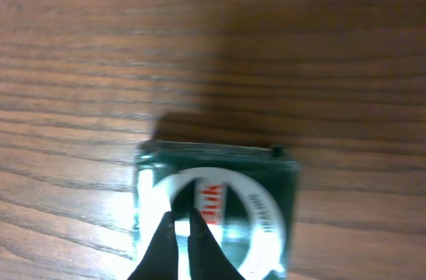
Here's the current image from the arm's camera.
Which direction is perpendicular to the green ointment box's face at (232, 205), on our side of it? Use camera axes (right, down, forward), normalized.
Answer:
[0.02, 0.14, -0.99]
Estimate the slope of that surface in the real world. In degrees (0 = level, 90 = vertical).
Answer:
4°
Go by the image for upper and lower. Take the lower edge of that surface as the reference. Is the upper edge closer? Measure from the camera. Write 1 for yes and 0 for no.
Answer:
1
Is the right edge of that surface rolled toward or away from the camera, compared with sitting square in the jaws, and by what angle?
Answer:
7° toward
